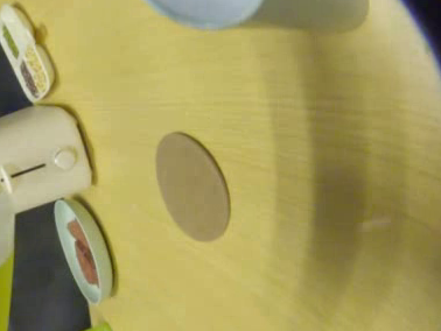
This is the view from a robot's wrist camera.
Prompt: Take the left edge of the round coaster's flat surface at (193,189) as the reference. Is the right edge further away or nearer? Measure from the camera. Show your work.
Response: Normal (right, down, forward): (-0.74, 0.30, -0.60)
Result: Nearer

